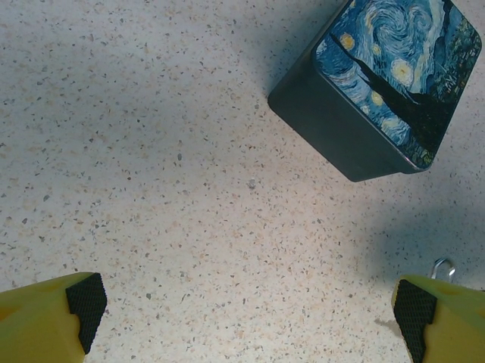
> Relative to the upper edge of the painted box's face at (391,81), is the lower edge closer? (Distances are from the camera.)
yes
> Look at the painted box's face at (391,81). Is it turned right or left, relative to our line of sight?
right
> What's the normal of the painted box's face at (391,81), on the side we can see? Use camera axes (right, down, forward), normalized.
(0.35, -0.15, -0.92)
